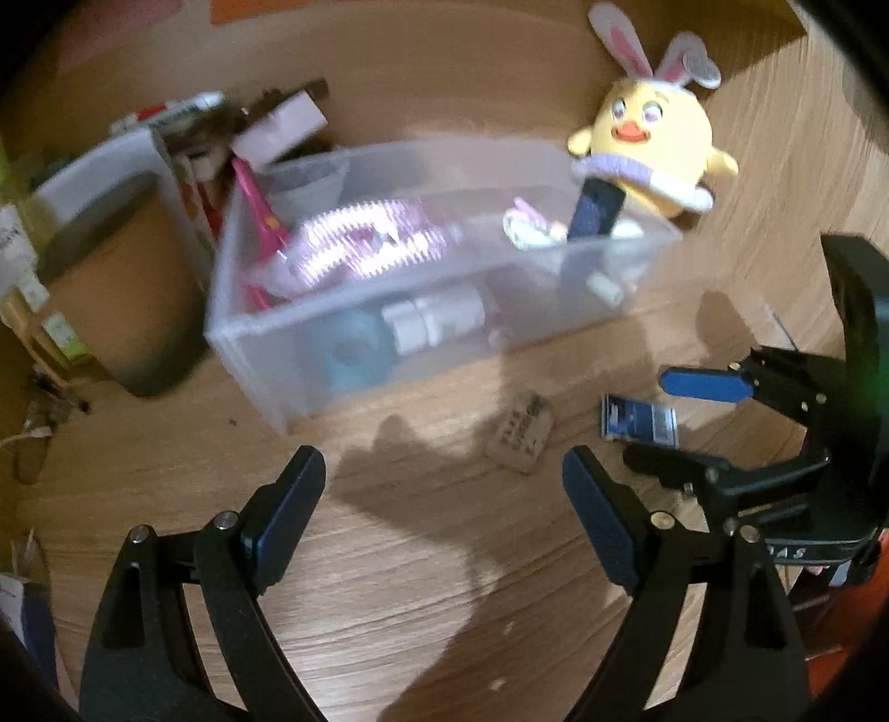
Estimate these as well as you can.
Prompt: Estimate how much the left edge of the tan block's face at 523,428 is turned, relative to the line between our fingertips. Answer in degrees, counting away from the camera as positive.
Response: -2

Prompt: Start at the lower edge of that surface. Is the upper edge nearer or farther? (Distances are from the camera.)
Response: farther

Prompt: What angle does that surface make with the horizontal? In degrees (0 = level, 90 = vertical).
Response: 0 deg

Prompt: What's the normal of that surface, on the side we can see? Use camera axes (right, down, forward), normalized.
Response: [0.06, -0.60, -0.80]

